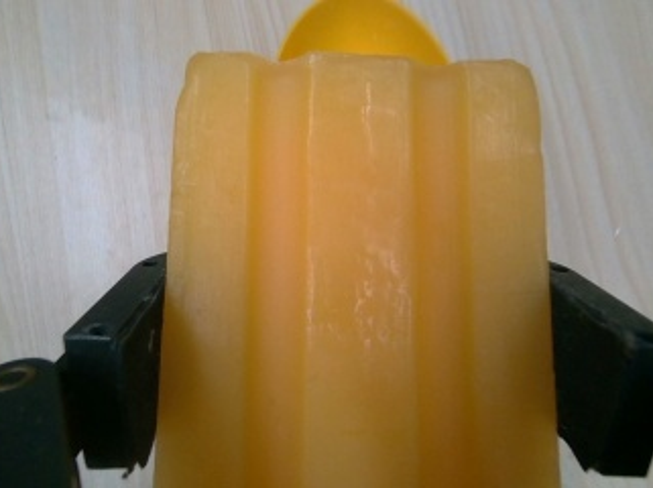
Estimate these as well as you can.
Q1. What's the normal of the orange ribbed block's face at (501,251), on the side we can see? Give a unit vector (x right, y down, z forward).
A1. x=0.06, y=-0.09, z=-0.99

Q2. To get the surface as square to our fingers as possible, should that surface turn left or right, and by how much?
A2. 0°.

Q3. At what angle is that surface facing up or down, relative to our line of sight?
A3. 5° up.

